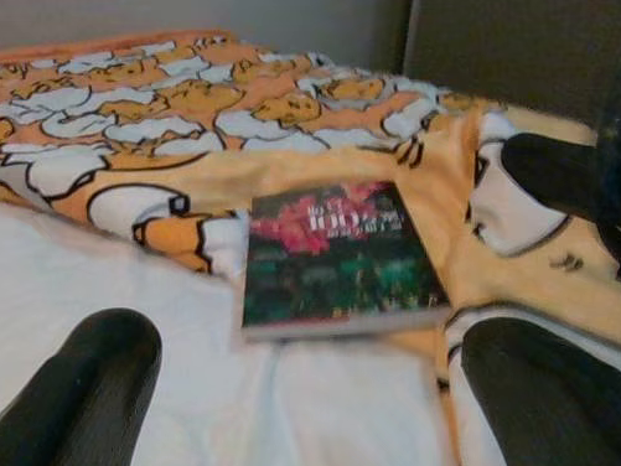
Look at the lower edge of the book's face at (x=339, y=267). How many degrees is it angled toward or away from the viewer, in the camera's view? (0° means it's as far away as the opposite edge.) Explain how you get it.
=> Normal (right, down, forward): (-0.09, -0.85, -0.52)
Result: 54° toward
